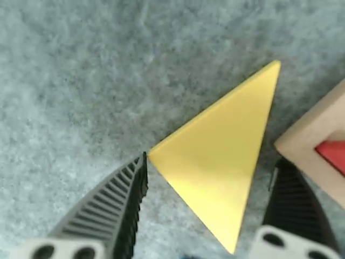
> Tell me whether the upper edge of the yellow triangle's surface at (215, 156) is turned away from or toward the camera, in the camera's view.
Toward.
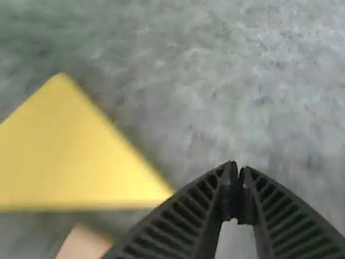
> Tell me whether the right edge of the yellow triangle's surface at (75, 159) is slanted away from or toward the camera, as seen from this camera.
Toward.
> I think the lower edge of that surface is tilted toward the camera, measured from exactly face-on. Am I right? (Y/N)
Y
